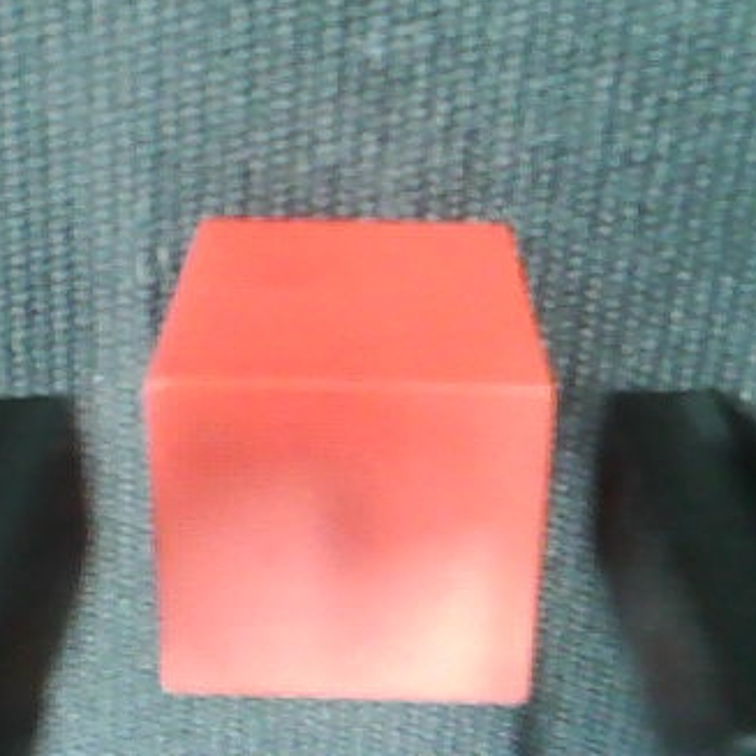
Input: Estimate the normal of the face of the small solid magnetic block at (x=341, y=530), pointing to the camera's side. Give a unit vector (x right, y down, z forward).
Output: (-0.03, 0.51, -0.86)
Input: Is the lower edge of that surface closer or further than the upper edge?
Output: Further.
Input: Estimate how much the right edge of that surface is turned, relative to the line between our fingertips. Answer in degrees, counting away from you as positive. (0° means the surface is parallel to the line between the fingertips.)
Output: -5
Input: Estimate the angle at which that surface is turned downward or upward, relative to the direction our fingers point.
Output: 1 deg upward.
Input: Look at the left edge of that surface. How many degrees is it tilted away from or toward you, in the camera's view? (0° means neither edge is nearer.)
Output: 4 deg away from me.
